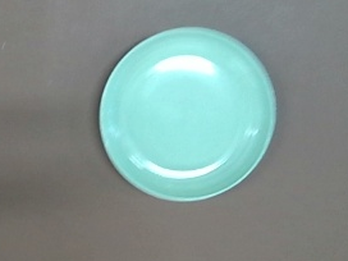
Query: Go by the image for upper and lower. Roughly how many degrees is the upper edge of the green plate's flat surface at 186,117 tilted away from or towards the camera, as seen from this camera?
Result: Towards the camera by 7 deg.
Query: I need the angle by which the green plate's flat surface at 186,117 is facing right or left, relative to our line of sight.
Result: Right by 9 deg.
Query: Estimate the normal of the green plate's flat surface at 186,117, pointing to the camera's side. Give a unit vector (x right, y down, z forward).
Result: (0.13, 0.14, -0.98)
